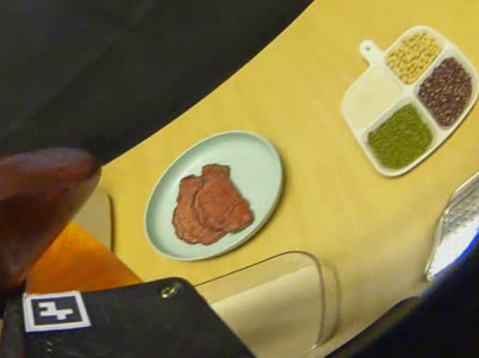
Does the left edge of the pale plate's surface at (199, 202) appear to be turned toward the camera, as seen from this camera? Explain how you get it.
Normal (right, down, forward): (-0.42, -0.33, -0.84)
Result: no
